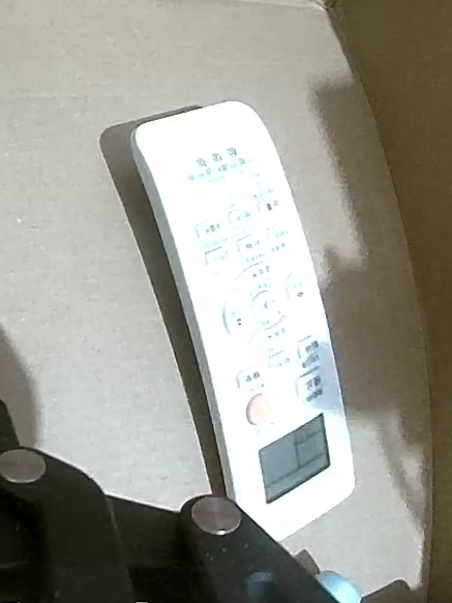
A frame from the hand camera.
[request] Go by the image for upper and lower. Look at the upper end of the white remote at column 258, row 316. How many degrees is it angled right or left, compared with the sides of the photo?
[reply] 13° left
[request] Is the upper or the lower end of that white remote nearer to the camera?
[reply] Upper
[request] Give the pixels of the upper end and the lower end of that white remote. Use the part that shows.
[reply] column 194, row 101 and column 292, row 537
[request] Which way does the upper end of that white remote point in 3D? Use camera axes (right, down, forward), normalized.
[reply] [-0.27, -0.96, -0.09]
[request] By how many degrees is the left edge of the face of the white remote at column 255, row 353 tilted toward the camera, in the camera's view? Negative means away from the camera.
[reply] 34
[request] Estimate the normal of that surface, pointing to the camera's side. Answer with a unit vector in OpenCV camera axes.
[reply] [0.52, -0.06, -0.85]
